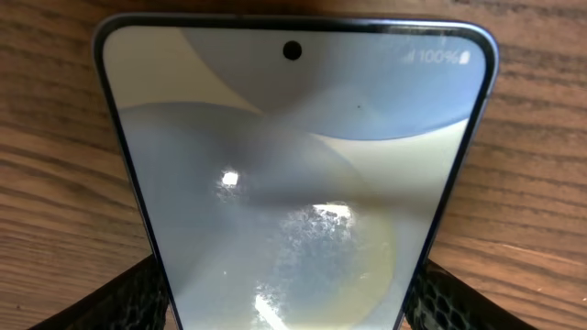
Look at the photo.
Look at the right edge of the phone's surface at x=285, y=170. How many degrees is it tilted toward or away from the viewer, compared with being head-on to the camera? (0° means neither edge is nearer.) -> 4 deg toward the viewer
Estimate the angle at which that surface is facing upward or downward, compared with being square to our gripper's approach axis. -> 3 deg downward
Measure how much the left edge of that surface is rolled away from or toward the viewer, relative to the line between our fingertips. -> 2 deg away from the viewer
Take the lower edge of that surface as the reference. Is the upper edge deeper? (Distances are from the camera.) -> no
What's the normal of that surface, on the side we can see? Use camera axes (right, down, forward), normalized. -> (-0.04, 0.48, -0.87)
